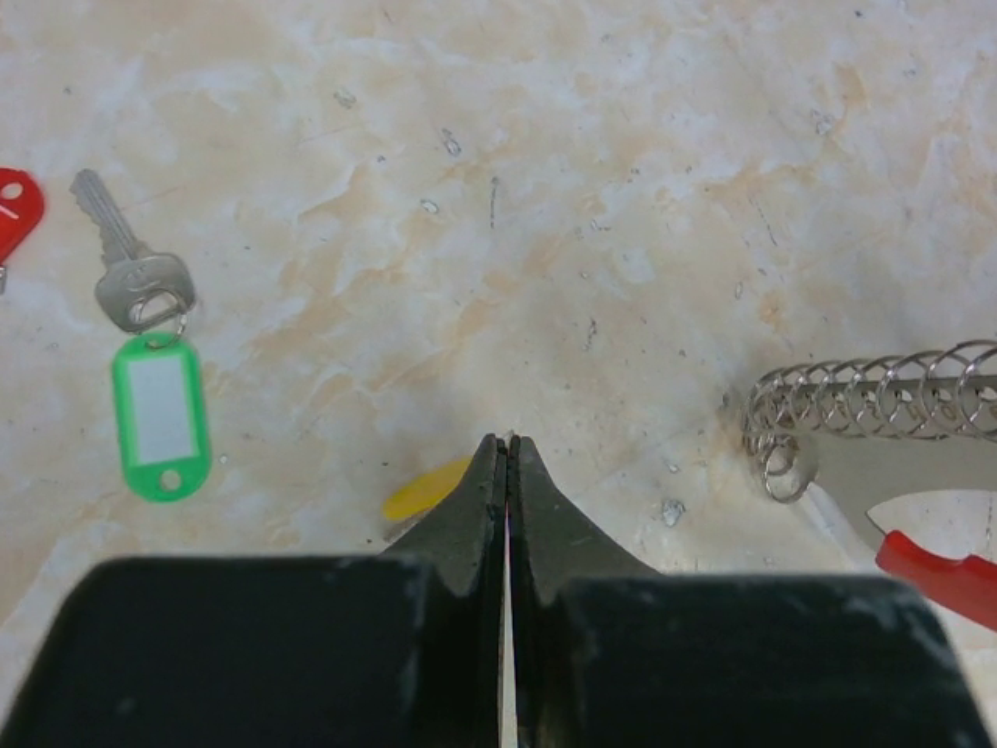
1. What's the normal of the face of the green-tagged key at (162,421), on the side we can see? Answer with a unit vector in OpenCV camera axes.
(0.26, -0.19, -0.95)
